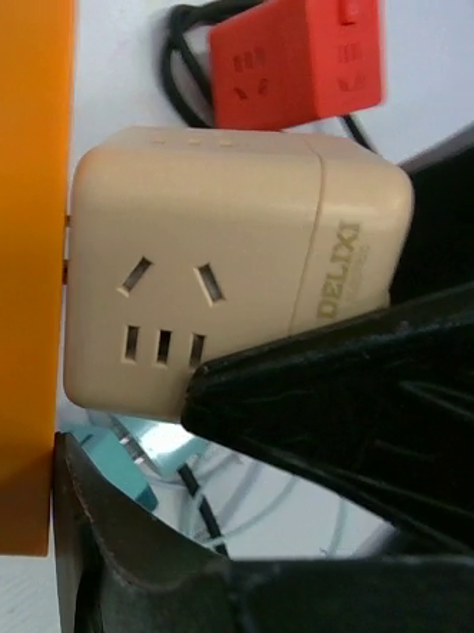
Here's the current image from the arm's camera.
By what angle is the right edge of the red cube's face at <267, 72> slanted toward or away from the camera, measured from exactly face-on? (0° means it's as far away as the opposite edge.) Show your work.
Normal (right, down, forward): [-0.59, 0.32, -0.74]
Result: 34° toward the camera

